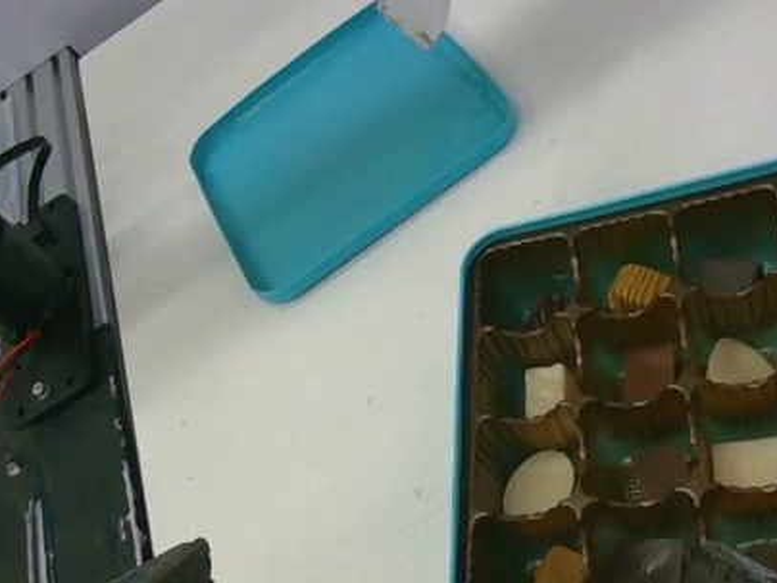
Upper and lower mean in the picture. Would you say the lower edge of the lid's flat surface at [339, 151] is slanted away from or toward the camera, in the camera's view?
toward
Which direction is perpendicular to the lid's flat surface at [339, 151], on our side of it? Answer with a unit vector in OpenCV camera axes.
(-0.44, -0.56, -0.70)
